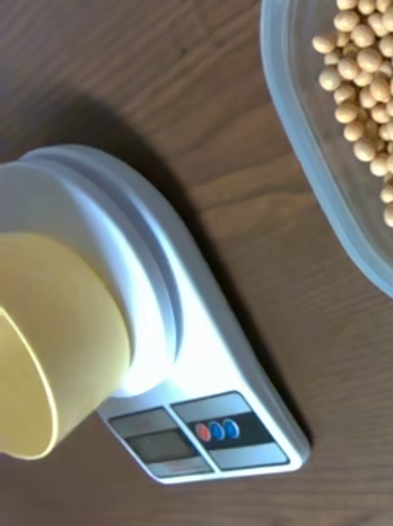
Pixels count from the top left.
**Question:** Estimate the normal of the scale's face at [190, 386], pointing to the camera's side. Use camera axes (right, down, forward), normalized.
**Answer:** x=-0.68, y=0.47, z=-0.57

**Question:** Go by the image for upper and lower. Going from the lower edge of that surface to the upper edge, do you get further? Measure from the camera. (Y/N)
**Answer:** N

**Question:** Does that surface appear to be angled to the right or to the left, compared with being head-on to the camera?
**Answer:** Left.

